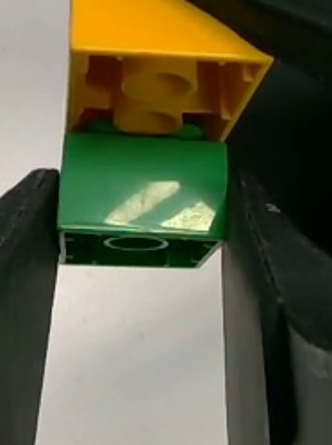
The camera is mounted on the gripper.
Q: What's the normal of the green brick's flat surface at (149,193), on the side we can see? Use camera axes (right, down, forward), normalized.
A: (0.09, -0.16, -0.98)
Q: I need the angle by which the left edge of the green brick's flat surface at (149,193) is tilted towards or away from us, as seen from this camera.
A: 4° towards us.
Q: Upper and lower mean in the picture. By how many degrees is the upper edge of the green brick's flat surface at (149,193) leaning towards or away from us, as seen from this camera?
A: 12° away from us.
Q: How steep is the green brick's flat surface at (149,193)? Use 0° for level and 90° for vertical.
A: 32°.
